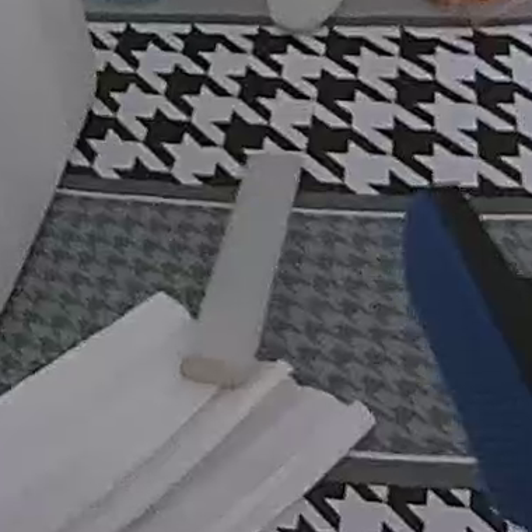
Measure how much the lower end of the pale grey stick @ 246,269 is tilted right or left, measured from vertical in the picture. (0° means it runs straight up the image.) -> 16° left
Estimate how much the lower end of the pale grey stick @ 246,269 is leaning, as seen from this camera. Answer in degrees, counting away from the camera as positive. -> -42
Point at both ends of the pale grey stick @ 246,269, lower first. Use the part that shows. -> 211,386 and 279,151
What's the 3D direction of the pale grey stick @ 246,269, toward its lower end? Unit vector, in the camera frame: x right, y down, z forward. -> [-0.18, 0.72, -0.66]
